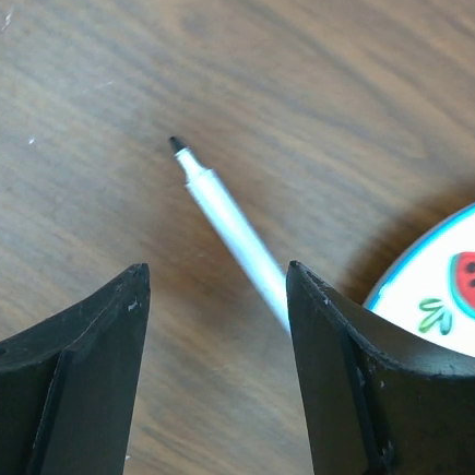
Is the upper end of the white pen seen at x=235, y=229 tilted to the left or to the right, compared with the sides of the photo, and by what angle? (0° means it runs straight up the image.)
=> left by 34°
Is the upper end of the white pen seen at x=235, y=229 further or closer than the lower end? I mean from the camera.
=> closer
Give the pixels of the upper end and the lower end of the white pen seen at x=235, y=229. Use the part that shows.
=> x=172, y=136 and x=299, y=324
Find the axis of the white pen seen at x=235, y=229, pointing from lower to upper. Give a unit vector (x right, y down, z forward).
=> (-0.55, -0.81, -0.19)
